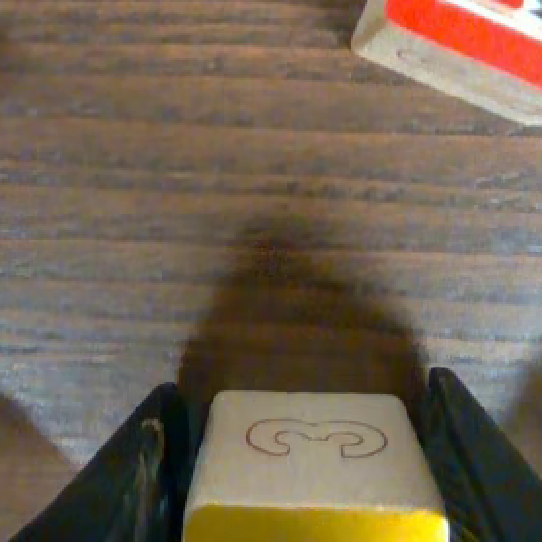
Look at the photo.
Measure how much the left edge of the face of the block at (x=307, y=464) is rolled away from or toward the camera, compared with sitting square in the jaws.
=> 1° toward
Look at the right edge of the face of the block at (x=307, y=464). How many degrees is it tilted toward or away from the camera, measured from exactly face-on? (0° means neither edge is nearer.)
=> 5° away
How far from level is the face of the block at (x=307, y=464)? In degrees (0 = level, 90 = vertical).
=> 87°
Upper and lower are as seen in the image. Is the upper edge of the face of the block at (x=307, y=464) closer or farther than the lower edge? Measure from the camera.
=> farther
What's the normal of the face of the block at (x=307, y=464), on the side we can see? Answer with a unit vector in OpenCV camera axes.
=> (0.03, -0.96, -0.27)
